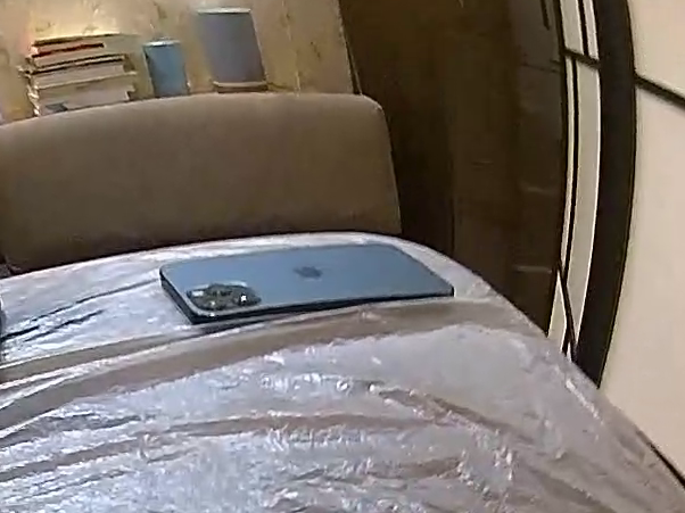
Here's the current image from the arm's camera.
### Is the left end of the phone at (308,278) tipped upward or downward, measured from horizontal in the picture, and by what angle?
Down by 6°.

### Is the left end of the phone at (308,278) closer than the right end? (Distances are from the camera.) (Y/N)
Y

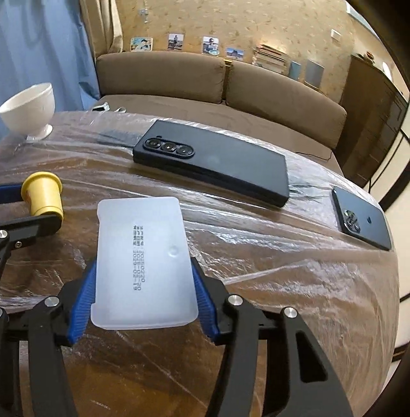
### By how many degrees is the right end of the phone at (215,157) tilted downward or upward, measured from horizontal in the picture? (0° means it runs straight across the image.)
Down by 17°.

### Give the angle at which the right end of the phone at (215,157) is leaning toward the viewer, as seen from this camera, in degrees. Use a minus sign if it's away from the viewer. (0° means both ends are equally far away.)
0

